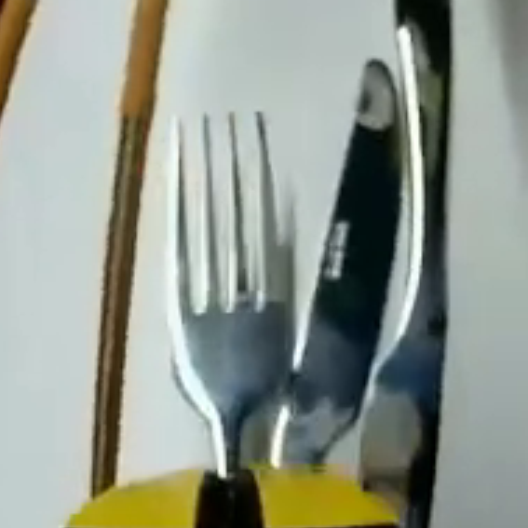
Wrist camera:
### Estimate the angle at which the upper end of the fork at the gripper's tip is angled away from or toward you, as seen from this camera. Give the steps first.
Ends: upper column 219, row 115; lower column 240, row 475
Axis, lower to upper (right, down, forward): x=-0.08, y=-0.88, z=0.47
Result: away by 28 degrees

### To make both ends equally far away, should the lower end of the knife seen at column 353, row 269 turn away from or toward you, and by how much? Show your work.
Ends: lower column 307, row 473; upper column 386, row 63
Axis, upper to lower (right, down, forward): x=-0.22, y=0.94, z=-0.25
Result: turn it away from me by 18 degrees

